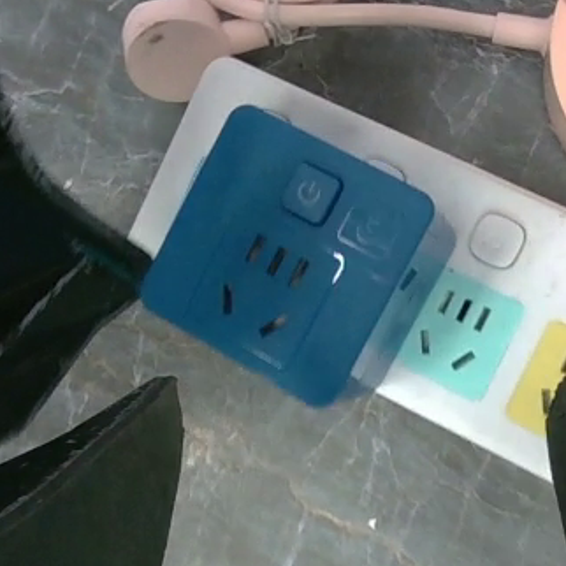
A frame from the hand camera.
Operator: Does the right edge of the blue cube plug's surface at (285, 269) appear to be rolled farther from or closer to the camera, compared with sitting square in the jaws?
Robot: closer to the camera
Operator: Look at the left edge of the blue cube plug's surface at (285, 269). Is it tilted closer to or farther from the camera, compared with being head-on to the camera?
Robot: farther from the camera
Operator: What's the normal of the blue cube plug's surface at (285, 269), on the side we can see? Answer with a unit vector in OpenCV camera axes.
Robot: [-0.30, -0.07, -0.95]
